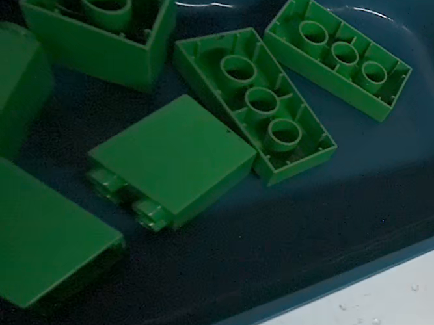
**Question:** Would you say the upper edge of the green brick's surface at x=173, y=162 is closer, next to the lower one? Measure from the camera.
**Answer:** no

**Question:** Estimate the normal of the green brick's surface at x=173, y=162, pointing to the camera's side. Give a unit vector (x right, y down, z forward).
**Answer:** (0.08, -0.31, -0.95)

